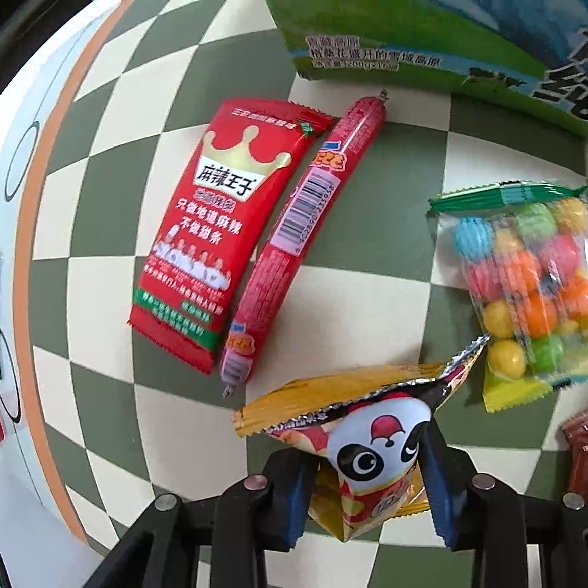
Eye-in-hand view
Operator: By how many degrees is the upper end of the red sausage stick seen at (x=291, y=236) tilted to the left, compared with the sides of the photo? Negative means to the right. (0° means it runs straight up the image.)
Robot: -27
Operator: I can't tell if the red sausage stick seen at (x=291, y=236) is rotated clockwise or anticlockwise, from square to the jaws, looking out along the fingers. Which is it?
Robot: clockwise
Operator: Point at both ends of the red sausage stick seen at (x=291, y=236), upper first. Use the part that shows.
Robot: (x=378, y=94) and (x=225, y=390)
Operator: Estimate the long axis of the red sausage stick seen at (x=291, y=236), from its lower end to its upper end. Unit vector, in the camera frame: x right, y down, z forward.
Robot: (0.42, -0.90, -0.11)
